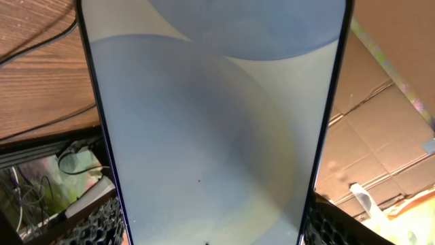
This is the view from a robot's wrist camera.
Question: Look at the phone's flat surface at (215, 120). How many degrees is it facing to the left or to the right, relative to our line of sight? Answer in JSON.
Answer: {"direction": "left", "degrees": 4}

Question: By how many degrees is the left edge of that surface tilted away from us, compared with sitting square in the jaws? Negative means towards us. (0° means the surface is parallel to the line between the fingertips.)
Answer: 2

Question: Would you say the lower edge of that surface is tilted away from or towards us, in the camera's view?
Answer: Away.

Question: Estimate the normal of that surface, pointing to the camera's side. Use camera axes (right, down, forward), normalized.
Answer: [-0.05, 0.38, -0.92]

